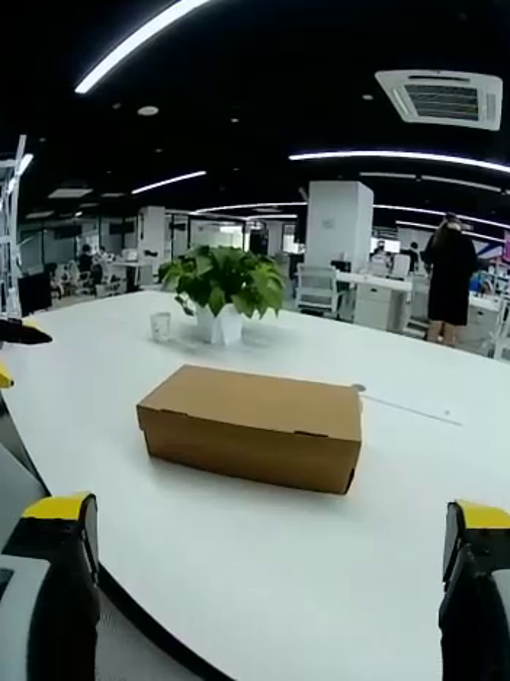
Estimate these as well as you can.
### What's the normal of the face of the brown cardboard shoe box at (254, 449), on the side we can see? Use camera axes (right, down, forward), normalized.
x=-0.26, y=0.30, z=-0.92

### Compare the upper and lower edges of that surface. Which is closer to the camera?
The upper edge.

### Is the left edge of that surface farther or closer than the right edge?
Farther.

